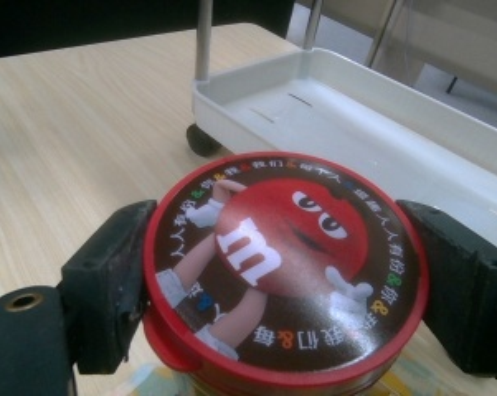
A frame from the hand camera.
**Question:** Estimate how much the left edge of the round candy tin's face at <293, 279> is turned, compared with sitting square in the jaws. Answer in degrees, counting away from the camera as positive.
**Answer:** -2

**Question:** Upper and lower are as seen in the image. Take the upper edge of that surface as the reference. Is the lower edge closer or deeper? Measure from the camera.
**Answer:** closer

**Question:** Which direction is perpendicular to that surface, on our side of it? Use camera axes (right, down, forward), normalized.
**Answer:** [0.06, -0.66, -0.75]

